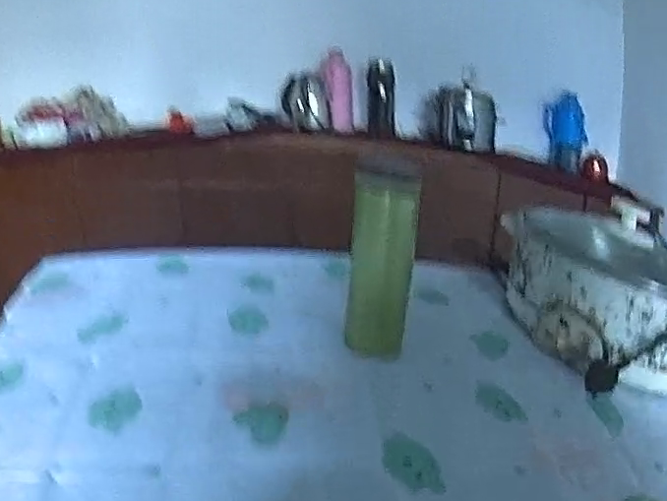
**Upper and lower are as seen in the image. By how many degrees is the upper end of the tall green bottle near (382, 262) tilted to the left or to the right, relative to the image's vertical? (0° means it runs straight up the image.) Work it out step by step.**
Ends: upper (389, 167); lower (370, 357)
Result: Right by 6°

